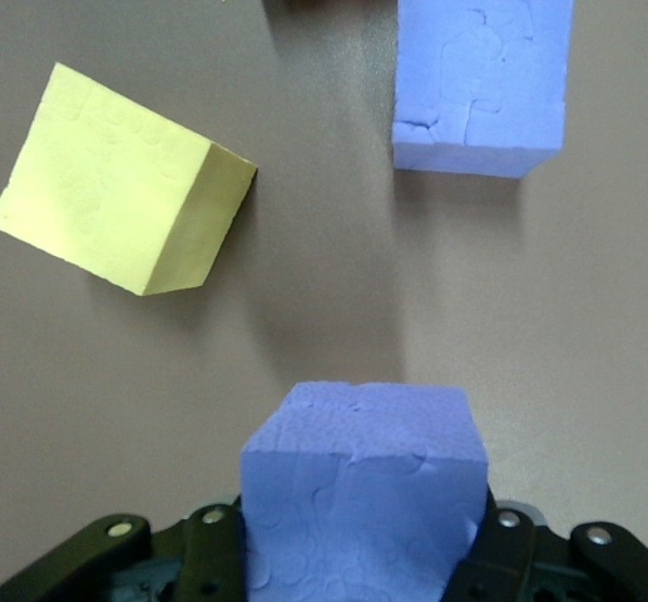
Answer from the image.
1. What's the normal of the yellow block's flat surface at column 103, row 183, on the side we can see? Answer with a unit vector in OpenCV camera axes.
(-0.14, 0.09, -0.99)
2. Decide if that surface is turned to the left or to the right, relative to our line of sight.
to the left
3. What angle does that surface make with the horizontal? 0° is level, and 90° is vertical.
1 deg
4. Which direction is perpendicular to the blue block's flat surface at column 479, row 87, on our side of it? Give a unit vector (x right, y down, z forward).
(-0.16, 0.10, -0.98)
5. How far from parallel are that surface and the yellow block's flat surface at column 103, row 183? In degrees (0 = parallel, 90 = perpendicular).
1 deg
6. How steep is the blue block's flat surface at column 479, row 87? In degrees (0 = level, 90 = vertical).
1 deg
